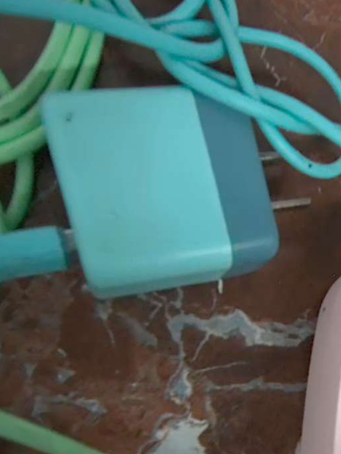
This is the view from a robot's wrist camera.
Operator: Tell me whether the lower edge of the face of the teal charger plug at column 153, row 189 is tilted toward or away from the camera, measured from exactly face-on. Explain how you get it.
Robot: Normal (right, down, forward): x=0.10, y=-0.26, z=-0.96
Result: toward
